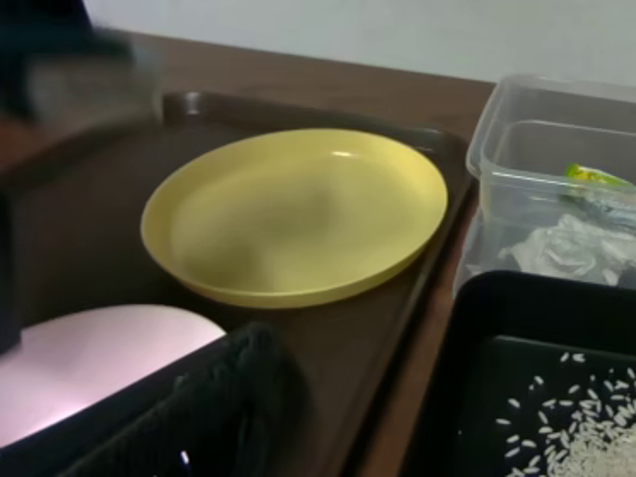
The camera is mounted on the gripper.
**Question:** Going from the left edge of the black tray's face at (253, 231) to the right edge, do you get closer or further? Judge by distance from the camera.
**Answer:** Closer

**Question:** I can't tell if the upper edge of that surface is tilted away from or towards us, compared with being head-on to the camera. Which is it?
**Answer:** Away from us

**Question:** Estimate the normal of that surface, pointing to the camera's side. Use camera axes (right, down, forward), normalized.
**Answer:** (-0.14, -0.76, -0.63)

